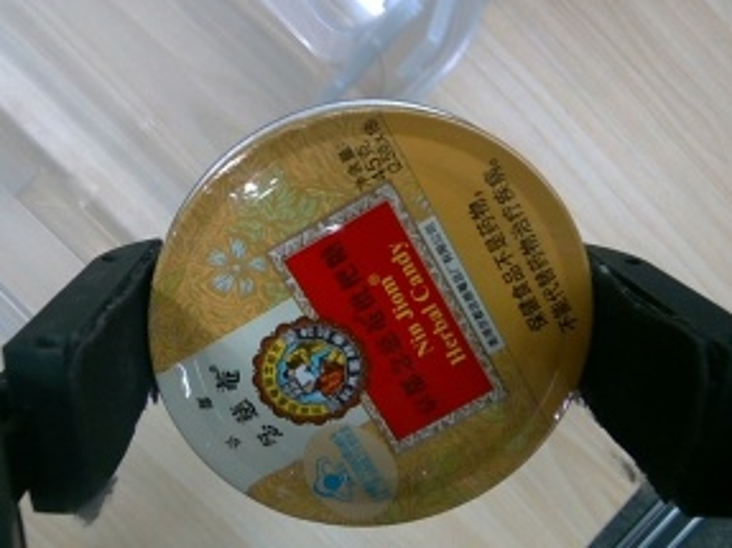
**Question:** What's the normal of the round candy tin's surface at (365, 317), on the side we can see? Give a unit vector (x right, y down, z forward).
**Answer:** (0.13, 0.25, -0.96)

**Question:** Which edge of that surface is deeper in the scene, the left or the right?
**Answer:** the right edge

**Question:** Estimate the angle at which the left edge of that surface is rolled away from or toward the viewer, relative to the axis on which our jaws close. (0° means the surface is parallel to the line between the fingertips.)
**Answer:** toward the viewer by 2 degrees

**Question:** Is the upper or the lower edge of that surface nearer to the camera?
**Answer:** the upper edge

